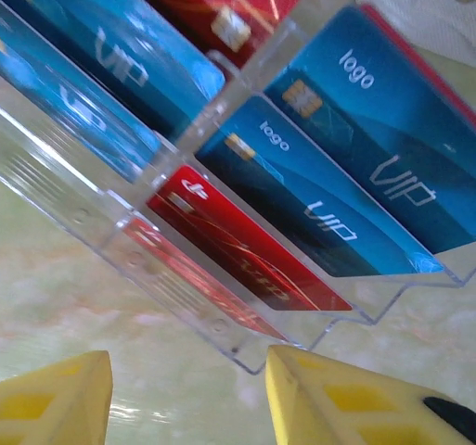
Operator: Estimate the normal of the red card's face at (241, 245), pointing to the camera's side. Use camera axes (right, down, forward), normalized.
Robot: (-0.44, 0.75, -0.50)
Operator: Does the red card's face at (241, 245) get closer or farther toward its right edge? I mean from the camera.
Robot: closer
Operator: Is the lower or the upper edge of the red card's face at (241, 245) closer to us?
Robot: the upper edge
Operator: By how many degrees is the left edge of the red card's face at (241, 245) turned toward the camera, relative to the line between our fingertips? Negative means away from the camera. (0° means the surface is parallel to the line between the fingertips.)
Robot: -32
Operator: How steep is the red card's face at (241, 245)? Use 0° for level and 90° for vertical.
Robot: 69°
